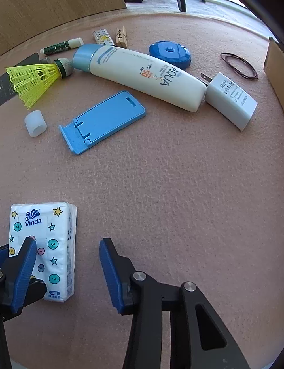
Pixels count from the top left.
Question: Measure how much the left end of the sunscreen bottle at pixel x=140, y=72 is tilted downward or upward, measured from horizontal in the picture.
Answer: Up by 20°.

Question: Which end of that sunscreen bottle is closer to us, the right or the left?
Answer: Right.

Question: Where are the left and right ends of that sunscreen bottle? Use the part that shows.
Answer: x=72, y=54 and x=203, y=102

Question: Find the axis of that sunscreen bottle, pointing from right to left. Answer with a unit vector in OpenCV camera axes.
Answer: x=-0.81, y=-0.57, z=0.12

